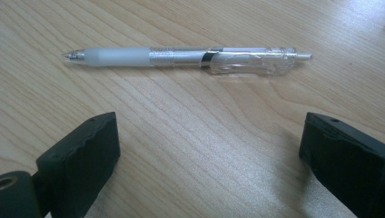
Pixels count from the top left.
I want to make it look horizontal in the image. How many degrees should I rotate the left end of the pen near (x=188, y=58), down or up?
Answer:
turn it 1 degree down
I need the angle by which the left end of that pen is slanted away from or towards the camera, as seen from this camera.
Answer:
1 degree away from the camera
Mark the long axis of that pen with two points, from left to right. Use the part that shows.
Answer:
(x=63, y=55) and (x=310, y=61)
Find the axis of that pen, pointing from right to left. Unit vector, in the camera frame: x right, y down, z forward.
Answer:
[-1.00, -0.02, -0.01]
